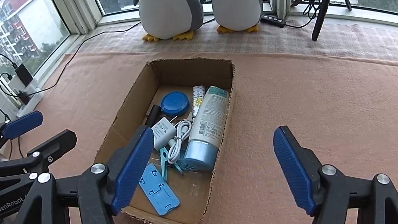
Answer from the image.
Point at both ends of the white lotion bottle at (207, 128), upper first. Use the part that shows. (218, 87) and (197, 169)
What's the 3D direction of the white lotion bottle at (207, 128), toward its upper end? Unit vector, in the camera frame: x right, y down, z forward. [0.24, -0.77, 0.60]
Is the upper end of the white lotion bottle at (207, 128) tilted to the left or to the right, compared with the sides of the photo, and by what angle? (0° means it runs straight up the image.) 14° right
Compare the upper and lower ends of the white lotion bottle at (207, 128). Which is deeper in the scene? upper
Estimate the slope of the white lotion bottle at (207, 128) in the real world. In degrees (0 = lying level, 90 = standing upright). 6°
